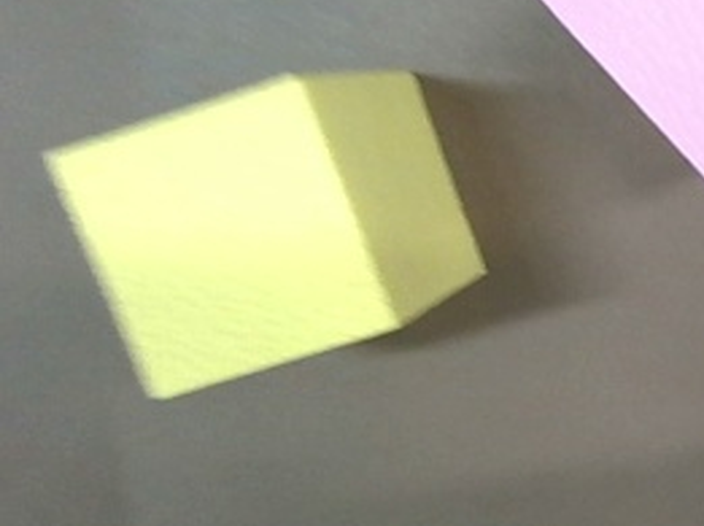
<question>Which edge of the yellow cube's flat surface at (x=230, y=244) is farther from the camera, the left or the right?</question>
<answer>the left edge</answer>
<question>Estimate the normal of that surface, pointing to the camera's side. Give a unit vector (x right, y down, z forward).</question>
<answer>(-0.42, 0.19, -0.88)</answer>
